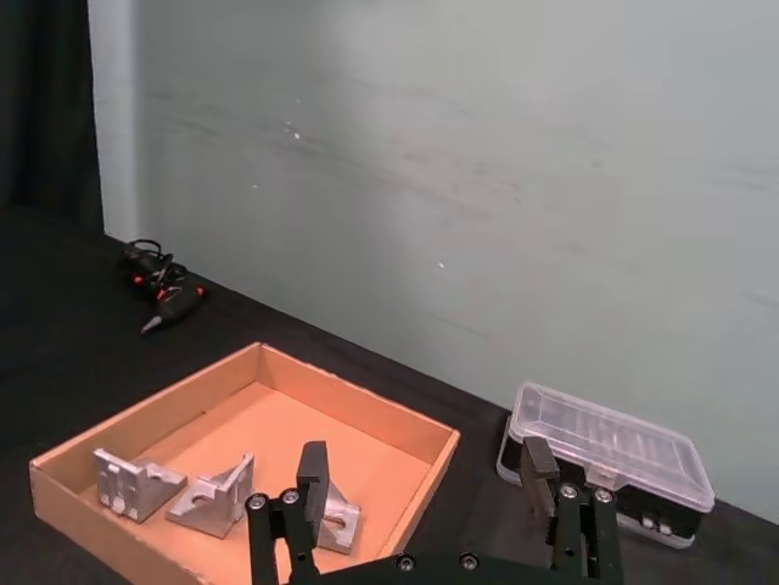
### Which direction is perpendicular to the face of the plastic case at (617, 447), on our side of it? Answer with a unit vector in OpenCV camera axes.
[0.22, -0.88, -0.42]

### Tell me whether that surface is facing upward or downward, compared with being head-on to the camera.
up

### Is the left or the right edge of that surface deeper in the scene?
right

